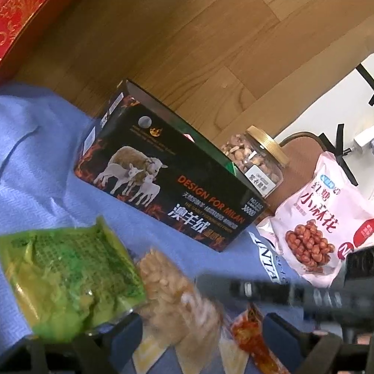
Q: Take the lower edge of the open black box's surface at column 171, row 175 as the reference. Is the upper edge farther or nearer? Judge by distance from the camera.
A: Nearer
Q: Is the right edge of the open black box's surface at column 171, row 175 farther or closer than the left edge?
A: Farther
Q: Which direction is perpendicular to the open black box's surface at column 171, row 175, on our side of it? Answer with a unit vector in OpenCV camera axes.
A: (0.25, 0.50, -0.83)
